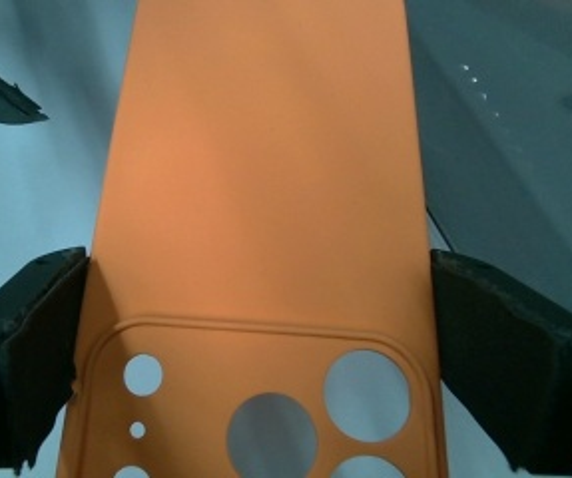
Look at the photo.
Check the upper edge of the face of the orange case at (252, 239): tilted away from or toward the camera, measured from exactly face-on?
away from the camera
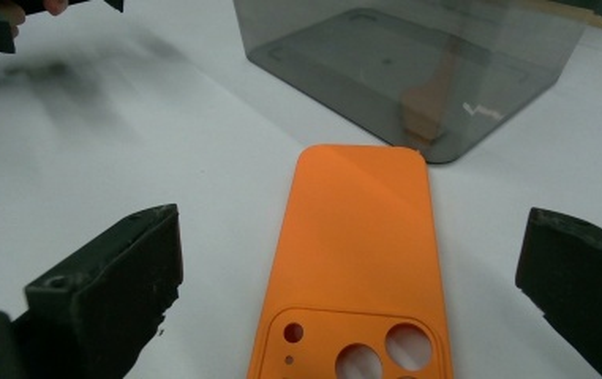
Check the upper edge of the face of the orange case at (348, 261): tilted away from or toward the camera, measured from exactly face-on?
away from the camera
